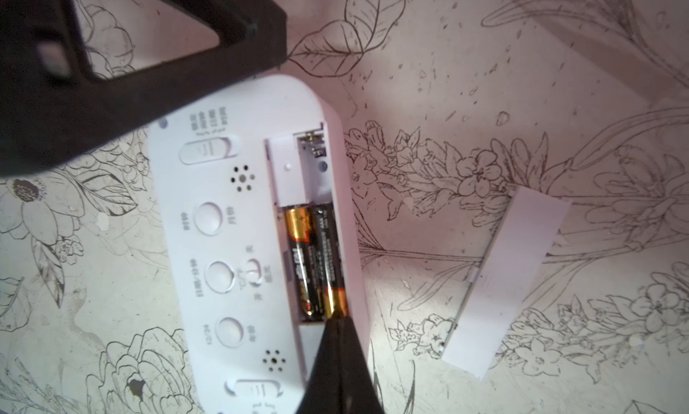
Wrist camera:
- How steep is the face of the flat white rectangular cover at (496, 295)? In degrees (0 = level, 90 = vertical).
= 1°
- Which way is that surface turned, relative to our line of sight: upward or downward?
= downward
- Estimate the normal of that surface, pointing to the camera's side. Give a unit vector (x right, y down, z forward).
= (-0.15, 0.18, -0.97)
